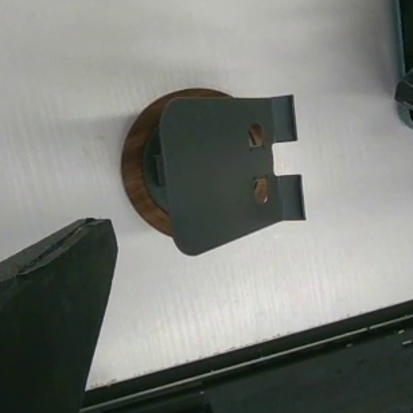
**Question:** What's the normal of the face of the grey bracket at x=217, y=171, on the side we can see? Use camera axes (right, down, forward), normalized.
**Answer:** (0.83, -0.03, -0.56)

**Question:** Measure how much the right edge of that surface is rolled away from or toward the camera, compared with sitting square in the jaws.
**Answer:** 63 deg away from the camera.

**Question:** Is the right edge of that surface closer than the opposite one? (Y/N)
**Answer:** N

